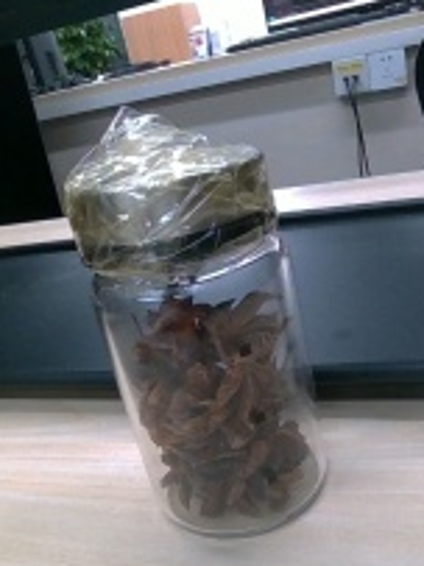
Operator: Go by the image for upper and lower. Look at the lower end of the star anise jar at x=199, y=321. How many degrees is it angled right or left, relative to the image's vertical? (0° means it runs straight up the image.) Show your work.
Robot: Ends: lower x=247, y=535; upper x=150, y=103
Result: 13 degrees right.
